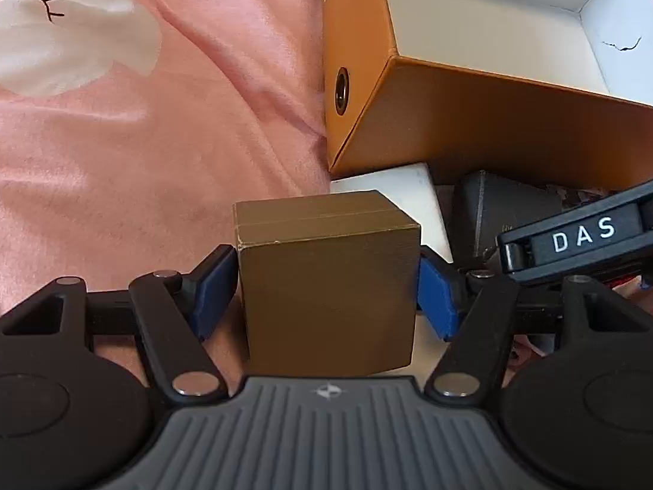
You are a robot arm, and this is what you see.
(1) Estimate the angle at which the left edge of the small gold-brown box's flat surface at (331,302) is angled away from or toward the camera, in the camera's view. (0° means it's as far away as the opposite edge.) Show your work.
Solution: Normal (right, down, forward): [0.18, 0.36, -0.92]
Result: 12° toward.
